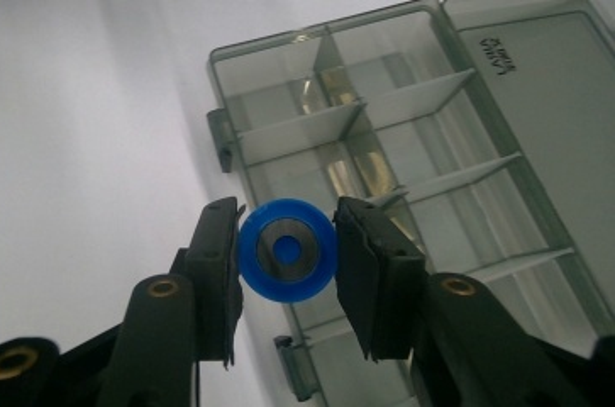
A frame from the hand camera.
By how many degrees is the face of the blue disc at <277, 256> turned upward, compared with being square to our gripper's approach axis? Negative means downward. 14
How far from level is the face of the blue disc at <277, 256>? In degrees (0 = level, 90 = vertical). 20°
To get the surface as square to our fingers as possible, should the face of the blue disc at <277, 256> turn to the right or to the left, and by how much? turn it right by 1°
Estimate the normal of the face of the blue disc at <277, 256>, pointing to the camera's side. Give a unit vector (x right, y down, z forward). [0.14, 0.07, -0.99]
